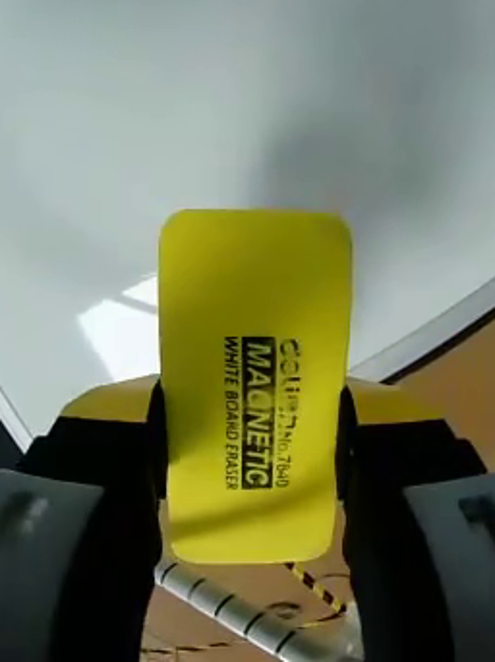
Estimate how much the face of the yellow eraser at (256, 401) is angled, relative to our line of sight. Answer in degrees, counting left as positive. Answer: -4
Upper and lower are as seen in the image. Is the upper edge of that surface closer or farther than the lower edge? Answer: closer
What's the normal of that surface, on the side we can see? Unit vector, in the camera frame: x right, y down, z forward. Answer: (0.04, 0.19, -0.98)
